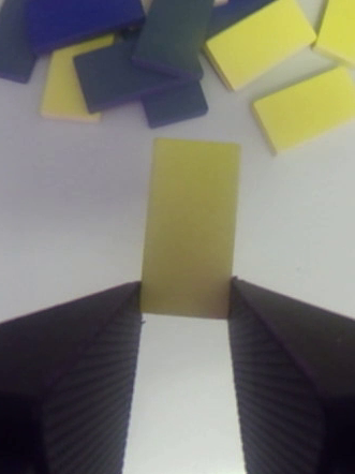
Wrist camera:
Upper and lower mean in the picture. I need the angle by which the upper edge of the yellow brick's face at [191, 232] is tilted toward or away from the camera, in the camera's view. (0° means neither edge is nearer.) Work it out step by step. Normal (right, down, forward): x=-0.03, y=-0.03, z=-1.00
Result: Away from the camera by 2 deg
